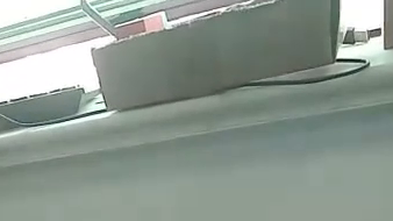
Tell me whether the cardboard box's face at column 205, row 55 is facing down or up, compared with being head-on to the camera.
Down
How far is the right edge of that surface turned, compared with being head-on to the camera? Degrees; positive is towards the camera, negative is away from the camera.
16
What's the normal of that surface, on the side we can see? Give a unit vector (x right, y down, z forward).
[-0.28, 0.30, -0.91]
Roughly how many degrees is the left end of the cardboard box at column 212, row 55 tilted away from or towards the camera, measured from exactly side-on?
18 deg away from the camera
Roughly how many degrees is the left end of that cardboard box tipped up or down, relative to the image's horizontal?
13 deg down
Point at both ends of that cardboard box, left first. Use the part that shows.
column 98, row 83 and column 339, row 25
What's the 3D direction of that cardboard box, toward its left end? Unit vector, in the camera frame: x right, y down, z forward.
[-0.93, 0.15, 0.33]
